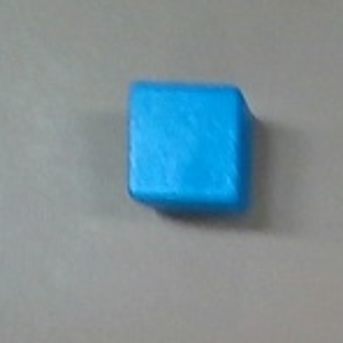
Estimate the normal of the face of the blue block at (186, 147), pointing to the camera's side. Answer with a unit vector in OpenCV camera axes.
(-0.18, -0.18, -0.97)
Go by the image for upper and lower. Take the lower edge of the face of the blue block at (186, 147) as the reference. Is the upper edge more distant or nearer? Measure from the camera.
More distant
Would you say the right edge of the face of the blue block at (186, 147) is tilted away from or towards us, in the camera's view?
Towards us
